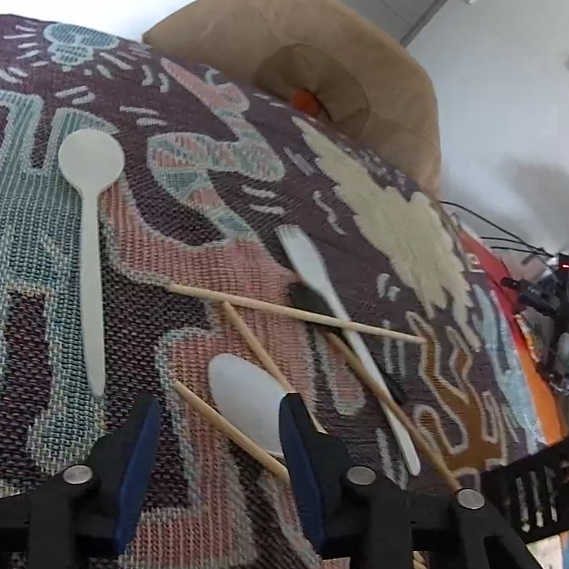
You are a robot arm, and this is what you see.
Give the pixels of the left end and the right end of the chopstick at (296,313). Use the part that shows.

(165,285) and (425,342)

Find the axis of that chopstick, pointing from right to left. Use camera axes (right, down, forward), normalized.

[-0.81, -0.21, -0.55]

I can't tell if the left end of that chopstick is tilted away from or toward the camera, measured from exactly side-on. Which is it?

toward

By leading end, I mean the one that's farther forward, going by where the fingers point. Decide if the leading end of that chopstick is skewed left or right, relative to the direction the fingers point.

right

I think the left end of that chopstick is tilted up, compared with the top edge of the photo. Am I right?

yes

